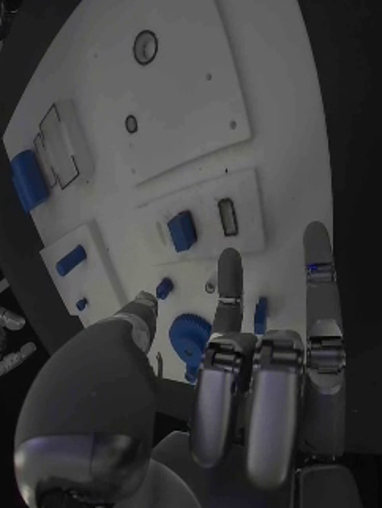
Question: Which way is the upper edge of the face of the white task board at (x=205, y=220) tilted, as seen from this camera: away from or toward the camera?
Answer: toward

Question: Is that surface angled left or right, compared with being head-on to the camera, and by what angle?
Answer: left by 22 degrees

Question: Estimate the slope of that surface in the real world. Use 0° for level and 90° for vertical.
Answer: 1 degree

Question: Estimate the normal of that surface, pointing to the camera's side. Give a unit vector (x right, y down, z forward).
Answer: [-0.41, 0.47, -0.78]

